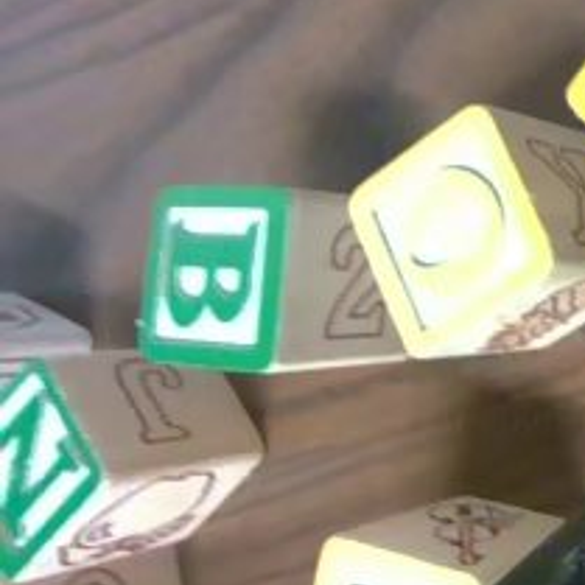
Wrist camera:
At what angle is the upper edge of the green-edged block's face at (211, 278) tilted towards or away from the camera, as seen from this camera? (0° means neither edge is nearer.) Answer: 4° away
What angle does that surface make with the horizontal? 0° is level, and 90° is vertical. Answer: 1°
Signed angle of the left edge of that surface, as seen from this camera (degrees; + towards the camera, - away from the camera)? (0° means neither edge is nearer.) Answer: -52
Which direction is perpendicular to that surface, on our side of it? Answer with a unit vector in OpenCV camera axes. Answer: (-0.74, -0.03, -0.67)
